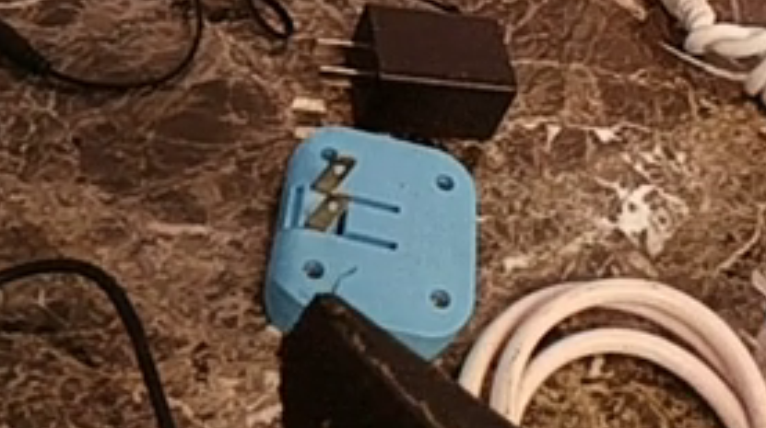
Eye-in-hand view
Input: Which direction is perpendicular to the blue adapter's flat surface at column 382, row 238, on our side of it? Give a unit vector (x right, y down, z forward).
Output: [0.33, -0.58, -0.74]
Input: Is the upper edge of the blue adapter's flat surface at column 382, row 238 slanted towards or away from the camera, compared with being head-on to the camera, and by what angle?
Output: 36° away from the camera
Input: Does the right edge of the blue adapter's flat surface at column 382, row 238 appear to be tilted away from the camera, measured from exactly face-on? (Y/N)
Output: Y
